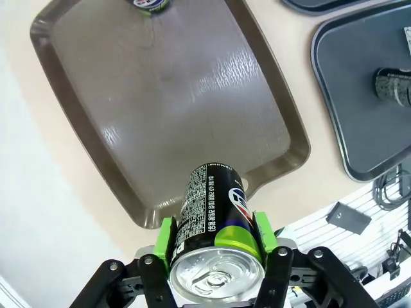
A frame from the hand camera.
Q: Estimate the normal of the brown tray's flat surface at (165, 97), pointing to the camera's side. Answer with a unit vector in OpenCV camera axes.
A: (-0.04, 0.35, -0.94)
